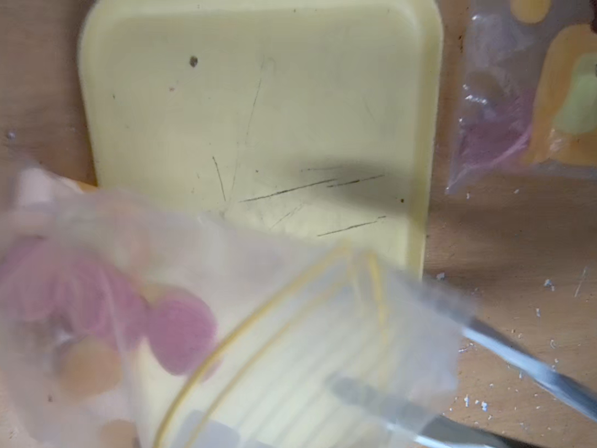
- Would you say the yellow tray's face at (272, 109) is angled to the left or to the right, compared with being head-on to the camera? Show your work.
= Normal (right, down, forward): [0.53, 0.08, -0.85]
Result: right
